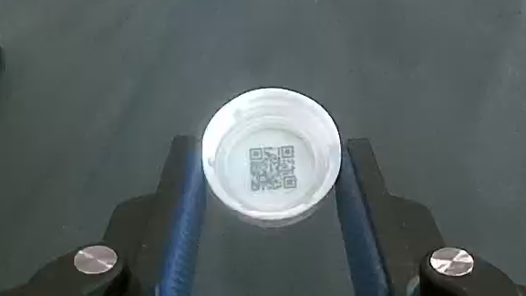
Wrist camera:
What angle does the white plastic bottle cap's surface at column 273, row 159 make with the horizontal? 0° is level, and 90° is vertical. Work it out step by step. Normal (right, down, forward): [0.04, -0.35, -0.93]
Up: [-0.08, -0.45, -0.89]
Result: 9 degrees.
